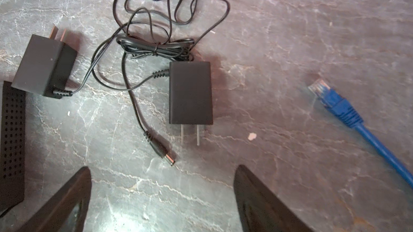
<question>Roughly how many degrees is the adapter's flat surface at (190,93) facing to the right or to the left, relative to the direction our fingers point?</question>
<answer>left by 6°</answer>
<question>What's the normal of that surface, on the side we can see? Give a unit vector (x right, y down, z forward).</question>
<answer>x=0.18, y=-0.03, z=-0.98</answer>
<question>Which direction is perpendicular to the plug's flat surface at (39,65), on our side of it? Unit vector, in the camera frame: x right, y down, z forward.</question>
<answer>x=0.18, y=-0.03, z=-0.98</answer>
